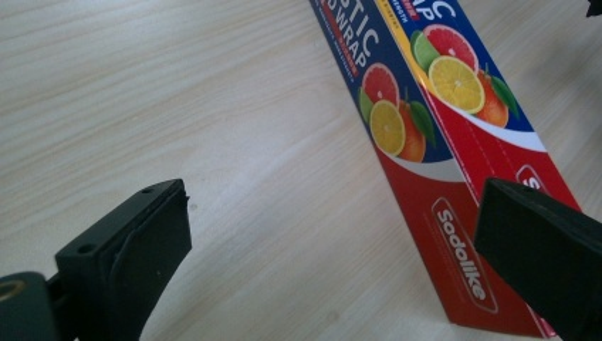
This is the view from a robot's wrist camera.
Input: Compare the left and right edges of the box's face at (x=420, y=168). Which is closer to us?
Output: Right
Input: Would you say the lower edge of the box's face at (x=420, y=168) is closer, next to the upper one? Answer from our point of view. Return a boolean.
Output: False
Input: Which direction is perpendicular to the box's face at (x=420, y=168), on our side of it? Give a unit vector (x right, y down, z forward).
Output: [-0.90, 0.23, -0.37]
